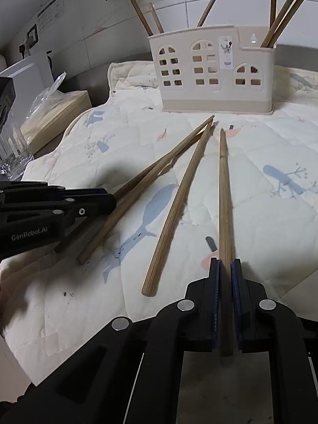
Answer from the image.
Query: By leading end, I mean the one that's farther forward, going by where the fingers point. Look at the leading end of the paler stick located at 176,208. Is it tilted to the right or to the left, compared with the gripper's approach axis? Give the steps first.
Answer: Ends: upper 211,122; lower 147,296
Axis, lower to upper (right, down, forward): x=0.32, y=-0.75, z=0.58
Fingers: x=0.29, y=-0.26, z=0.92
Result: To the right.
